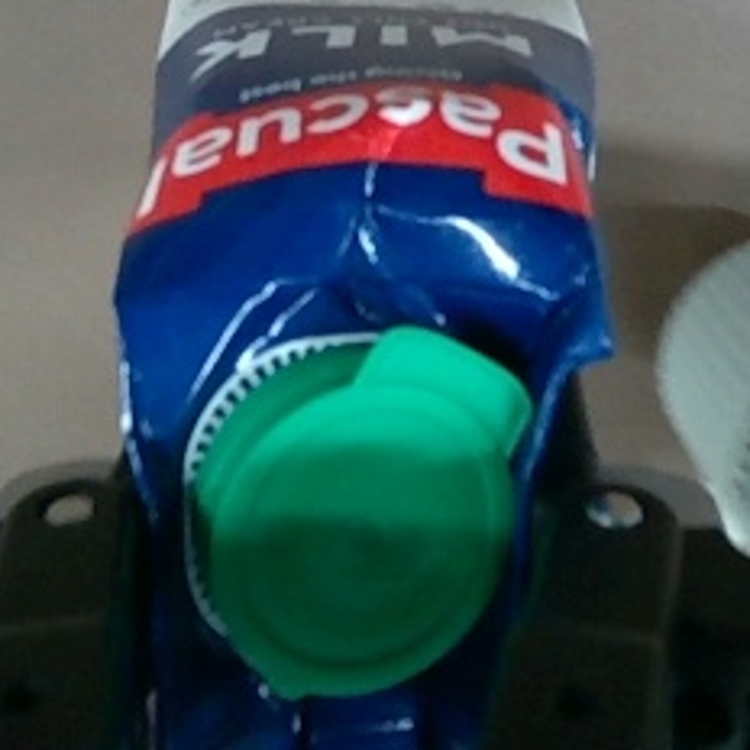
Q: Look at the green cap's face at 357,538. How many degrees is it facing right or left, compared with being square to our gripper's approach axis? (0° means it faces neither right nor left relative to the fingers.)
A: 6 deg right
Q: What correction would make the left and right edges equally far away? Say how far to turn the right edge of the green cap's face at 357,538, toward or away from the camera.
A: turn it 2 deg toward the camera
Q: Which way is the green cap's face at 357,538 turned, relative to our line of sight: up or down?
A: down
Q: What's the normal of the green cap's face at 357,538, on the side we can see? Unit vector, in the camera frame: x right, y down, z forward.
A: (0.04, 0.30, -0.95)
